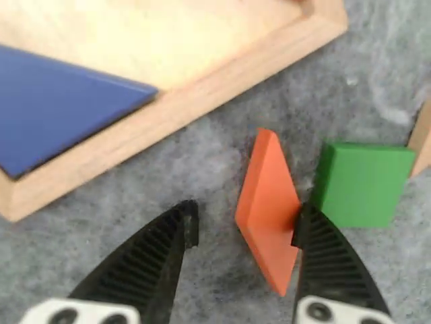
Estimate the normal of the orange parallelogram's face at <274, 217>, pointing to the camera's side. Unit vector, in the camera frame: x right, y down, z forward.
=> (0.50, 0.30, -0.81)
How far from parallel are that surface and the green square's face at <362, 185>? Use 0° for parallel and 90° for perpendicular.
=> 16 degrees
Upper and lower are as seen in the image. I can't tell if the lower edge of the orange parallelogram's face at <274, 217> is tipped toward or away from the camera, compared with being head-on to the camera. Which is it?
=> Away
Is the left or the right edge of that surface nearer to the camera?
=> Left
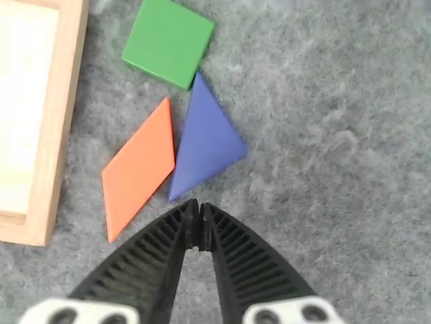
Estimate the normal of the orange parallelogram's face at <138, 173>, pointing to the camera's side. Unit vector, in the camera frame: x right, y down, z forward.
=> (0.04, 0.03, -1.00)
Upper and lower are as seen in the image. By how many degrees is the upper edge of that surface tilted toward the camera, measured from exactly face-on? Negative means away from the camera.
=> 4
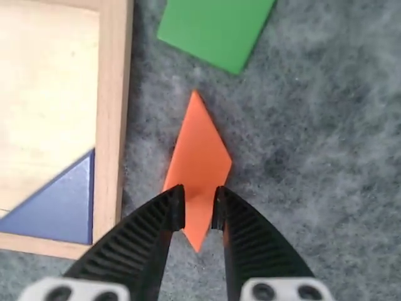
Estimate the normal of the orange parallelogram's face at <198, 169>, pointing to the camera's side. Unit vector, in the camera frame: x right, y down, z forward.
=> (-0.05, 0.32, -0.95)
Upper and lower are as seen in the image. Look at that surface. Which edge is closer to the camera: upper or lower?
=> Upper
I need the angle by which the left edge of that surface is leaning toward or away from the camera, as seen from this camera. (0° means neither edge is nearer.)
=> 4 degrees away
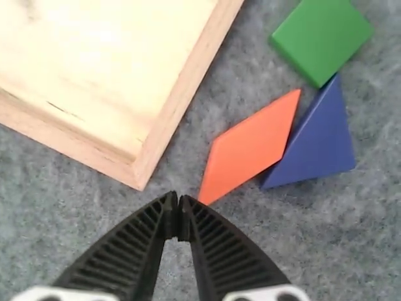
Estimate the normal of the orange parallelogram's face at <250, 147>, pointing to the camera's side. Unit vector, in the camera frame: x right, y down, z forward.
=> (0.13, 0.14, -0.98)
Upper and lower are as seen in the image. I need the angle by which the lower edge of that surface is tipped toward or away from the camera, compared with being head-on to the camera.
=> 8 degrees away
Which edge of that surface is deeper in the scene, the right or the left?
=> Right
